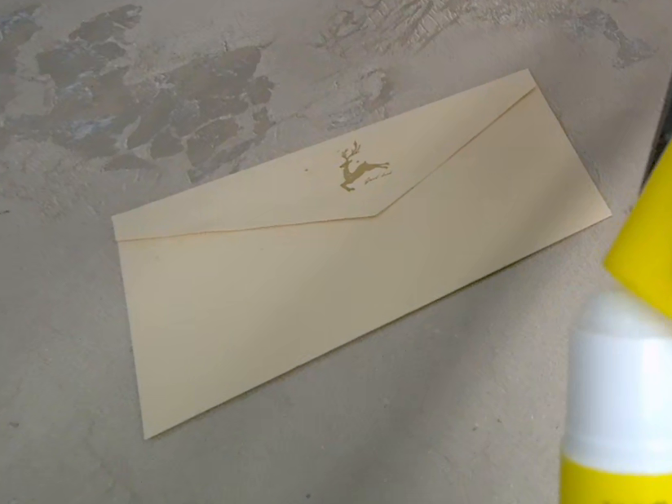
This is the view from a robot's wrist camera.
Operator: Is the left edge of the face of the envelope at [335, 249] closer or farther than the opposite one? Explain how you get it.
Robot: Normal (right, down, forward): (-0.33, -0.44, -0.83)
Result: farther
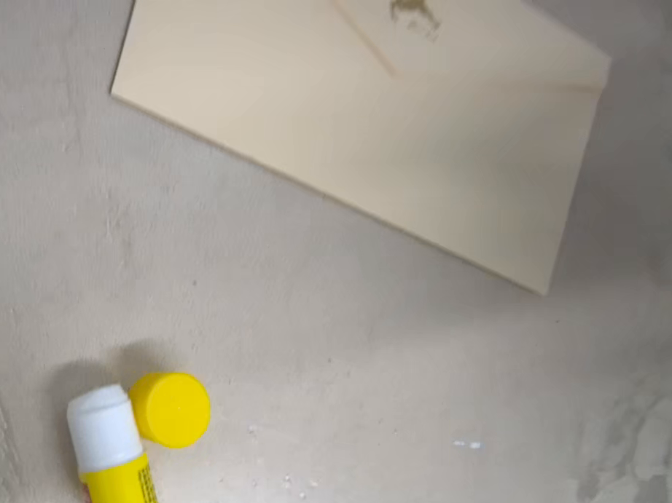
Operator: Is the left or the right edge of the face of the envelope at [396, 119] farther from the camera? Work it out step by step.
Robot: Normal (right, down, forward): (0.59, -0.21, -0.78)
Result: the right edge
